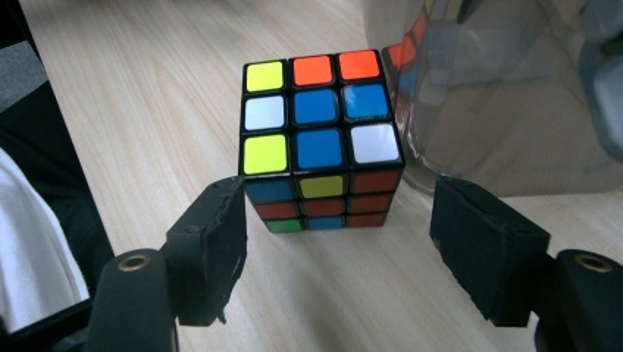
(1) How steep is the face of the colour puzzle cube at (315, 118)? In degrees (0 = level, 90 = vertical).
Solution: 1°.
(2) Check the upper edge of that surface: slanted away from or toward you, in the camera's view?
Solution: Away.
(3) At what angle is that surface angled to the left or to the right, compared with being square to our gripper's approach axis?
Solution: 8° left.
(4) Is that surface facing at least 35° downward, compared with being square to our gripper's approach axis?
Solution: No.
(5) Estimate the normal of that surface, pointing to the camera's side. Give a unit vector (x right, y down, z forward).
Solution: [-0.09, -0.46, -0.88]
